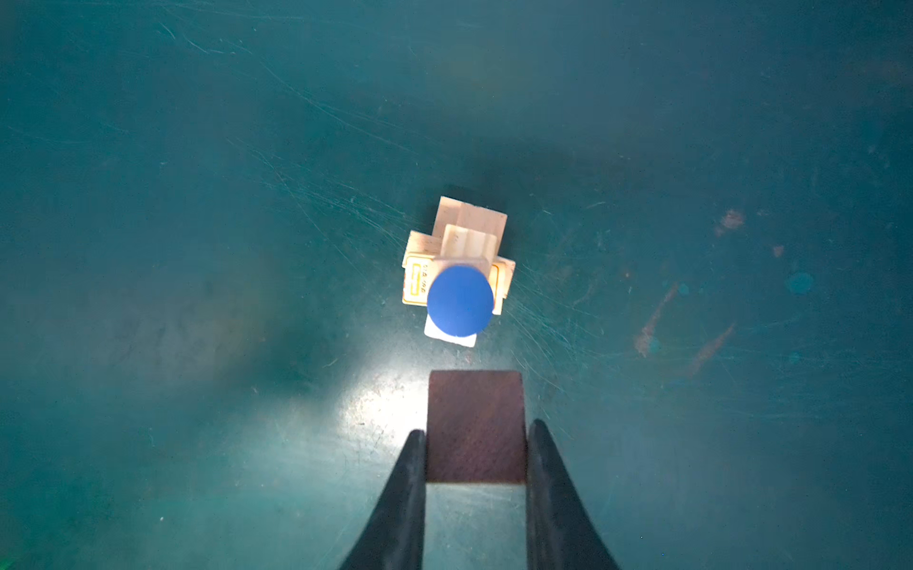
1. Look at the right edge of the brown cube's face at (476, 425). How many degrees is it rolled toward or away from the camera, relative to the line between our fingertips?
toward by 2 degrees
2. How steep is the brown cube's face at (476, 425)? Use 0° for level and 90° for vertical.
25 degrees
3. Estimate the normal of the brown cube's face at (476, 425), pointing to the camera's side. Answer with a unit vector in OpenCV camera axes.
x=-0.02, y=-0.30, z=-0.96
